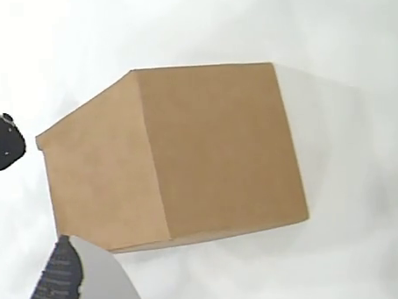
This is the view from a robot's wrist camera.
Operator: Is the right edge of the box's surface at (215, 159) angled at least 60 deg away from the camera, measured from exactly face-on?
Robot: no
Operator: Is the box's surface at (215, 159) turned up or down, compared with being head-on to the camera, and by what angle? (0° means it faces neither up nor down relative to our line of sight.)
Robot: 16 deg up
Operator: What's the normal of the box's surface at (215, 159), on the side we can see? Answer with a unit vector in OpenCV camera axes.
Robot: (0.60, -0.23, -0.77)
